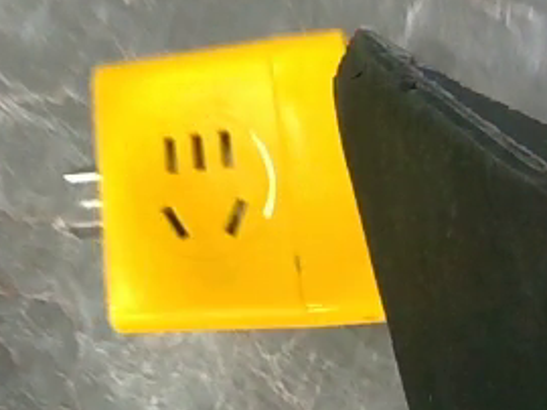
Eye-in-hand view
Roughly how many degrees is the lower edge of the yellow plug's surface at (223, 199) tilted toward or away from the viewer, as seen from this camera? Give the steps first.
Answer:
Normal (right, down, forward): [-0.21, -0.02, -0.98]
Result: 2 degrees toward the viewer
